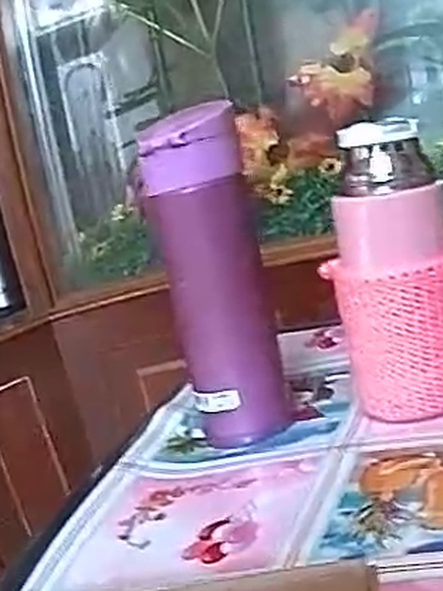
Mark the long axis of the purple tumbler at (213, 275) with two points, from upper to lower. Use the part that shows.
(184, 108) and (249, 444)
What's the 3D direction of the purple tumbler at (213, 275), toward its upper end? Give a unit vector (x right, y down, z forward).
x=-0.22, y=-0.96, z=-0.16
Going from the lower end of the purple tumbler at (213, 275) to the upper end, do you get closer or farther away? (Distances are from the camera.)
Closer
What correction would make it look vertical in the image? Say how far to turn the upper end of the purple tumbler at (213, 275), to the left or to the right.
Turn it right by 11 deg
